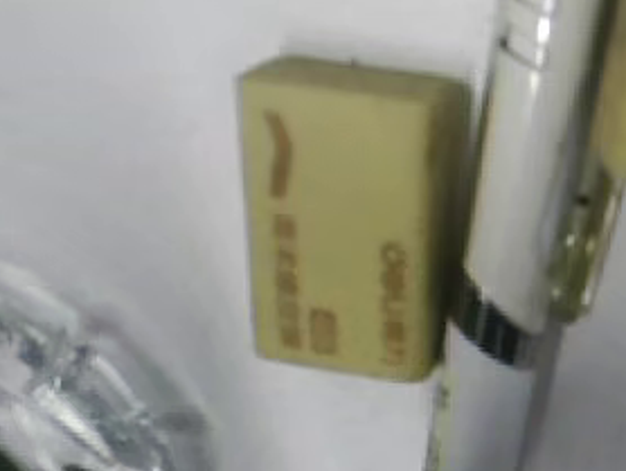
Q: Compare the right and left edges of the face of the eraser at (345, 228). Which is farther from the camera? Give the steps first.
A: Normal (right, down, forward): (-0.35, 0.33, -0.88)
Result: left
